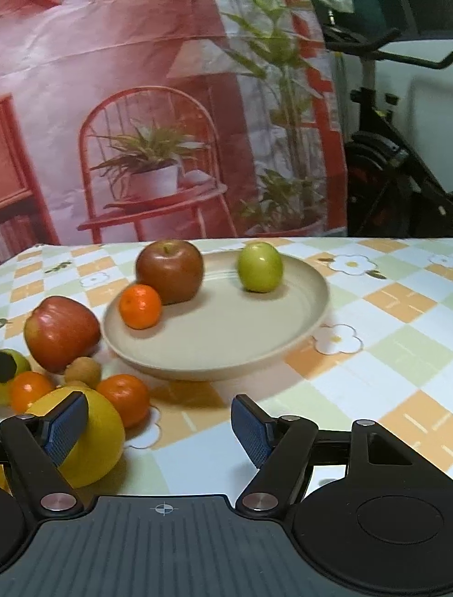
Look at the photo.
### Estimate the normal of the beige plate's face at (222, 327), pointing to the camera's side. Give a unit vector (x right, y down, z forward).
x=-0.14, y=-0.85, z=-0.50

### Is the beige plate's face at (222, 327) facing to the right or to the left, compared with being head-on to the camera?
to the left

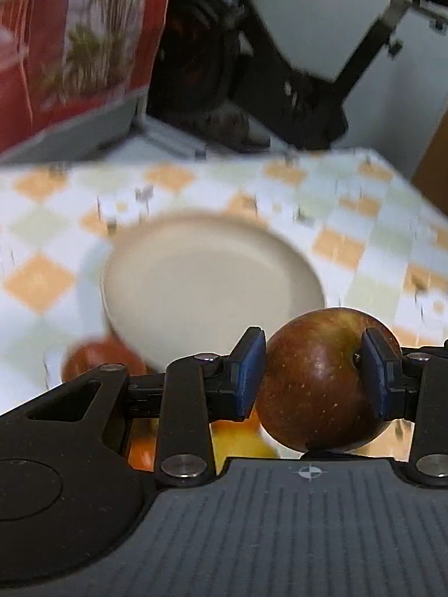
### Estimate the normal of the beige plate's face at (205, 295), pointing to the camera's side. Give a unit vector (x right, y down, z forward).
x=0.17, y=-0.62, z=-0.77

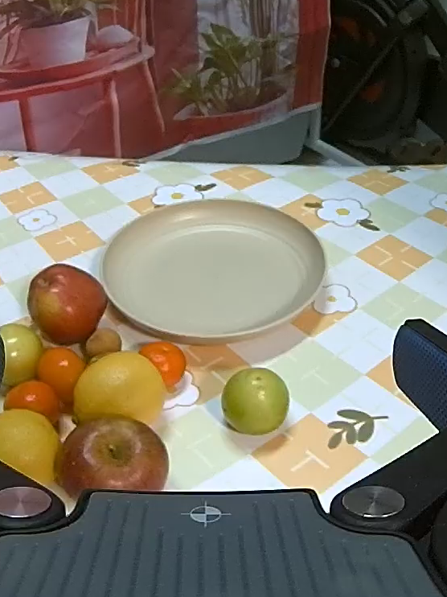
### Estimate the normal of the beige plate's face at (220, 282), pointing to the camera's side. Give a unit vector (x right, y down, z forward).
x=-0.01, y=-0.73, z=-0.68

